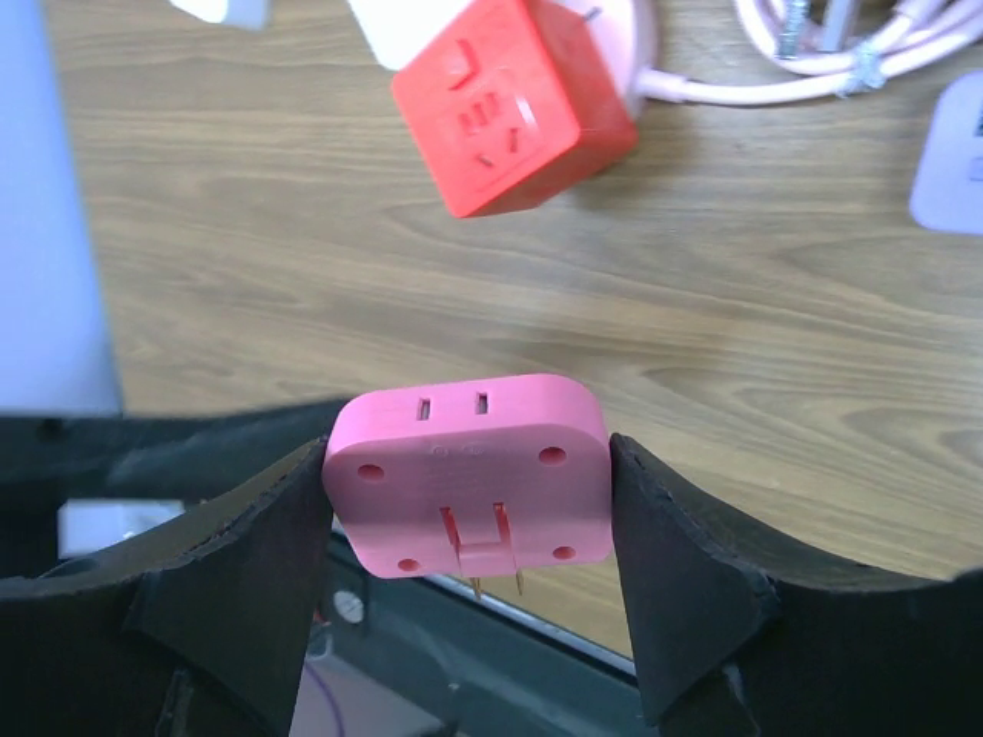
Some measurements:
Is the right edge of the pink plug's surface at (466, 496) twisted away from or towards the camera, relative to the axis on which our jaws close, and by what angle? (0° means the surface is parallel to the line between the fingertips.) 1 deg towards
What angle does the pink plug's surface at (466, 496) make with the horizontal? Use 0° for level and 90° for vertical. 35 deg
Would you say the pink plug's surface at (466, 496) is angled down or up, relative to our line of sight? down
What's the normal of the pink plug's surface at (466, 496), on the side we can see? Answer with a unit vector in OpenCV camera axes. x=-0.02, y=0.62, z=-0.78
